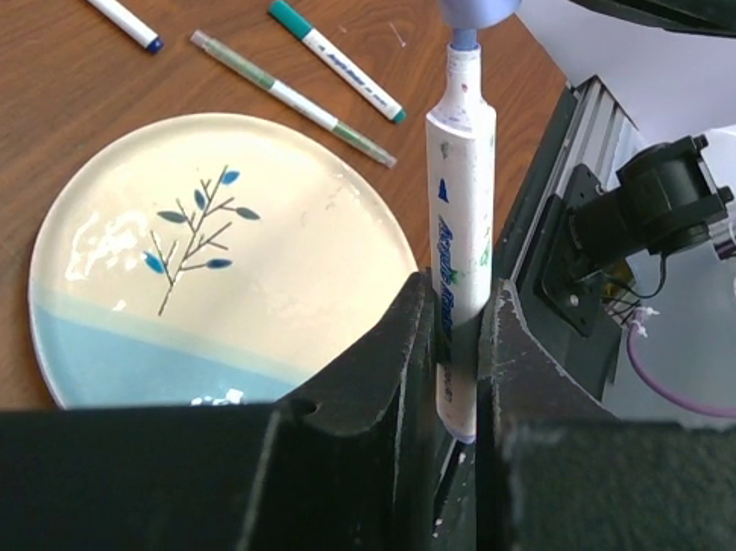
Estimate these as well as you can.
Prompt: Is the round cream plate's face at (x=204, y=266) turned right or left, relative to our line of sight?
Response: Right

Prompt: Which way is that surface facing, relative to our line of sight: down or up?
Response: Up

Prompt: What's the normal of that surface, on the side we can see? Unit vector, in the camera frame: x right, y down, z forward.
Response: x=0.58, y=-0.32, z=-0.75

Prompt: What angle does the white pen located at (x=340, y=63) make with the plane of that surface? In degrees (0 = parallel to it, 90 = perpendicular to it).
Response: 0 degrees

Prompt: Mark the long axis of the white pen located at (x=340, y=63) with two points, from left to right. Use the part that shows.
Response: (x=272, y=3) and (x=402, y=119)

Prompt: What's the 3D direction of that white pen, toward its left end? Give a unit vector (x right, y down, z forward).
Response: x=-0.76, y=-0.56, z=-0.33

